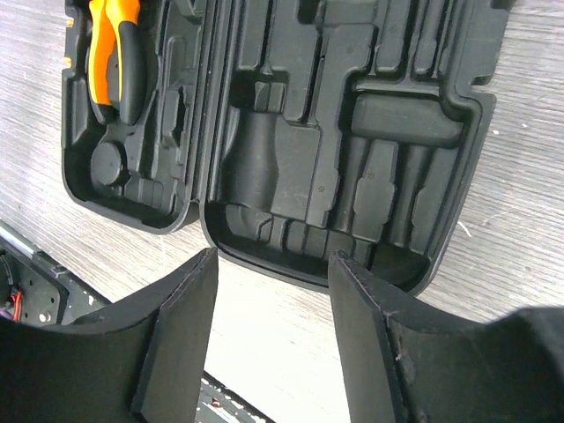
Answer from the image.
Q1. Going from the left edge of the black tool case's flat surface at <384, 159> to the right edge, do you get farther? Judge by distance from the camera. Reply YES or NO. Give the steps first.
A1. Normal (right, down, forward): (-0.45, 0.08, -0.89)
Result: NO

